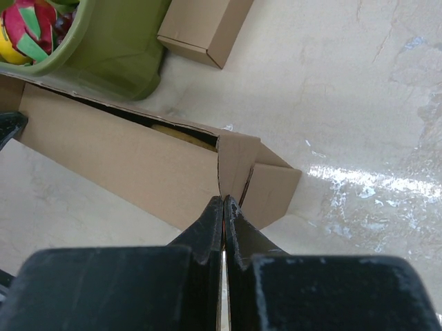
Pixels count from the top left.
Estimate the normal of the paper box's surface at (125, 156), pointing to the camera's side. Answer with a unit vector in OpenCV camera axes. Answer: (-0.45, -0.05, -0.89)
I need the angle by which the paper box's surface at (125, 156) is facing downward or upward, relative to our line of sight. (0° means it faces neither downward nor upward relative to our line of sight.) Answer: 6° up
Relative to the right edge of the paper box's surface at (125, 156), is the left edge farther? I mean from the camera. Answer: Yes
